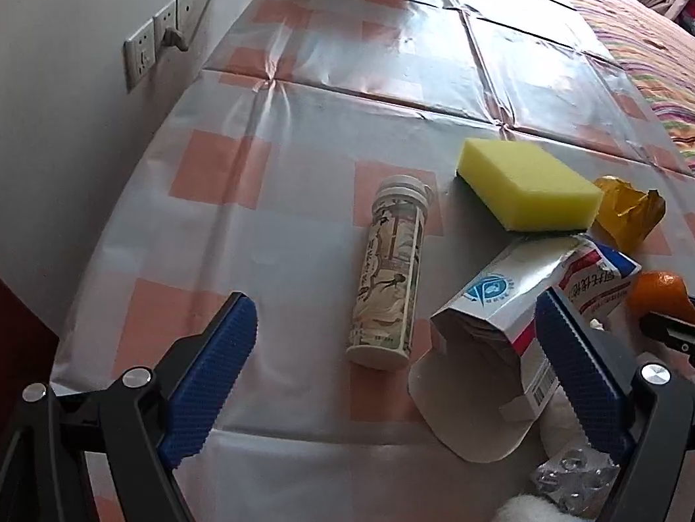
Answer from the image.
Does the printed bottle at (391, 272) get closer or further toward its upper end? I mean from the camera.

further

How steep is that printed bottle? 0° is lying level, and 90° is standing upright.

1°

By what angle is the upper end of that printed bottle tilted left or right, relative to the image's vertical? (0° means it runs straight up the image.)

7° right

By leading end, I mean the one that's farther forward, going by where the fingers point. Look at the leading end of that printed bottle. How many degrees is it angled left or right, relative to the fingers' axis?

7° right

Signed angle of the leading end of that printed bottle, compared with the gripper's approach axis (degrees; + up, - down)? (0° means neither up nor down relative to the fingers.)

30

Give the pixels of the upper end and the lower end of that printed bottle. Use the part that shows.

(403, 174) and (378, 369)

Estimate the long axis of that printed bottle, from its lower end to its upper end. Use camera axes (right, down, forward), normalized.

[0.17, -0.82, 0.54]

